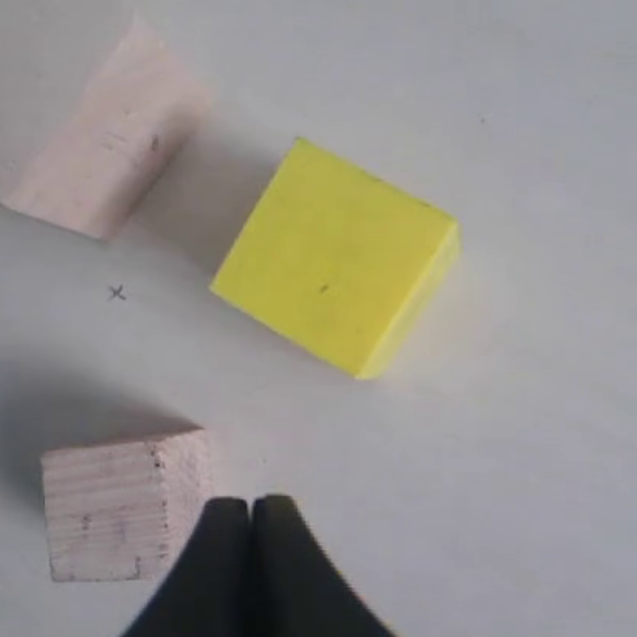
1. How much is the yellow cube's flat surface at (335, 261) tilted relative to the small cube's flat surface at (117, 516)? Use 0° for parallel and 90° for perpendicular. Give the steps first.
Normal (right, down, forward): (-0.21, -0.08, -0.97)
Other normal: (-0.21, -0.07, -0.98)
Result: 1°
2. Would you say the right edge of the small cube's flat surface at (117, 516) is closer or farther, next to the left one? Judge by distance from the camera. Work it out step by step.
Normal (right, down, forward): (-0.21, -0.07, -0.98)
Result: closer
